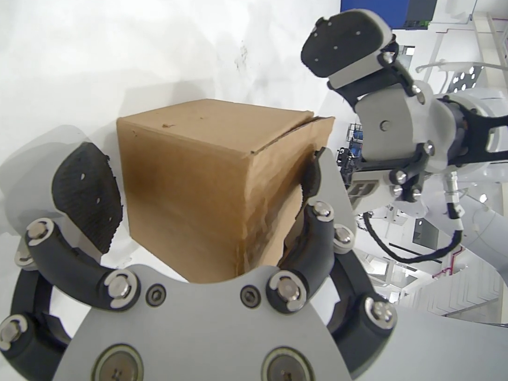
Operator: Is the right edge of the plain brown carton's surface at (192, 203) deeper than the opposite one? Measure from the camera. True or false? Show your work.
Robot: Normal (right, down, forward): [-0.39, 0.44, -0.81]
Result: False
